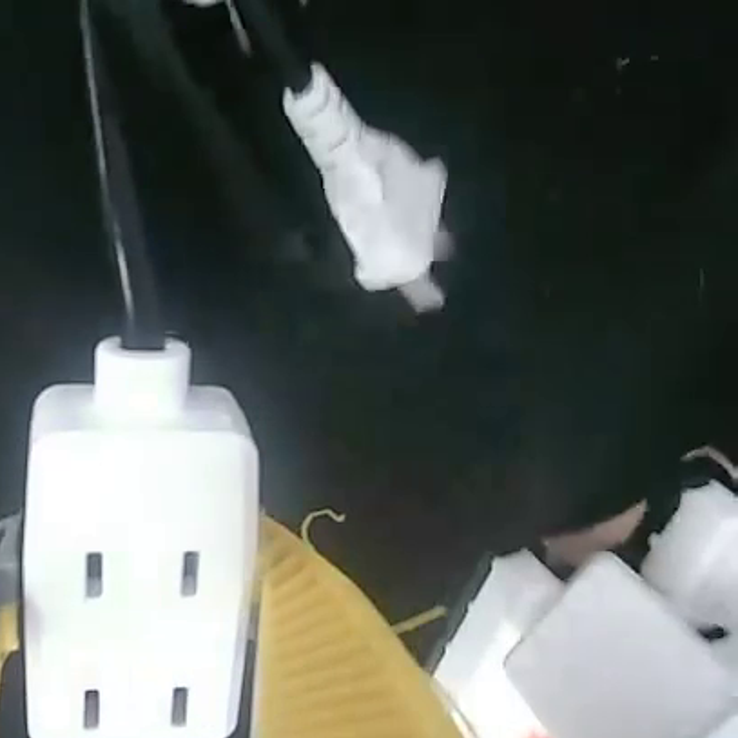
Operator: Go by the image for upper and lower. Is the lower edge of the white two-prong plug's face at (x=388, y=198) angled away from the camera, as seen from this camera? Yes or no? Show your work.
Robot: Normal (right, down, forward): [0.49, 0.34, -0.80]
Result: Yes
